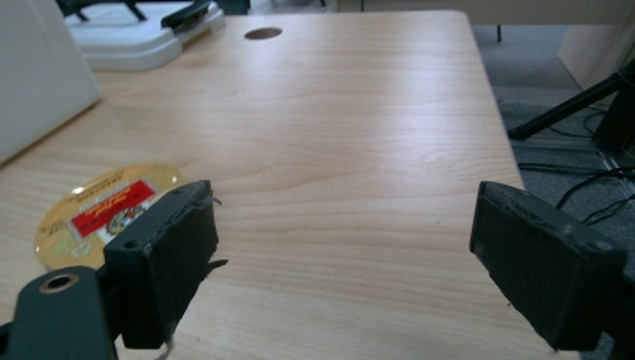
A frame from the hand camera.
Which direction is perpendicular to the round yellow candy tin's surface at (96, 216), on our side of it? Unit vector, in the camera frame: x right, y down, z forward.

x=-0.09, y=-0.74, z=-0.67

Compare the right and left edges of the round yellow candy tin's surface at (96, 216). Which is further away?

Left

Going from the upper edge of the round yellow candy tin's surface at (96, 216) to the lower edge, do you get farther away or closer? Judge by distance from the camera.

Closer

